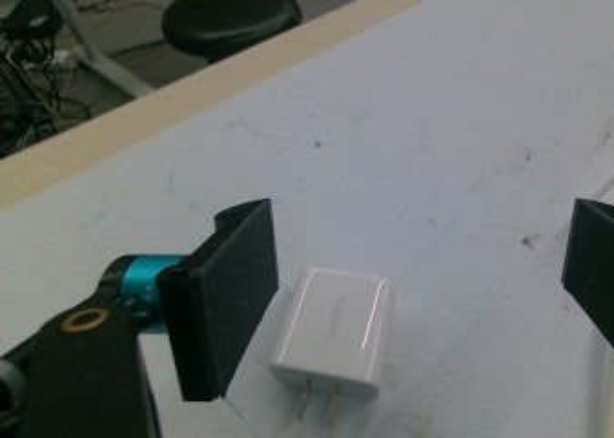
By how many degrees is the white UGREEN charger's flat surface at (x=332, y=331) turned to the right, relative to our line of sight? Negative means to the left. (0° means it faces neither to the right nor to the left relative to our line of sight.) -3
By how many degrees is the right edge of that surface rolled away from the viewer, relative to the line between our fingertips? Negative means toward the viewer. 4
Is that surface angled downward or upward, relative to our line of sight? upward
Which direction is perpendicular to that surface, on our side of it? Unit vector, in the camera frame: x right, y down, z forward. x=-0.09, y=-0.61, z=-0.78
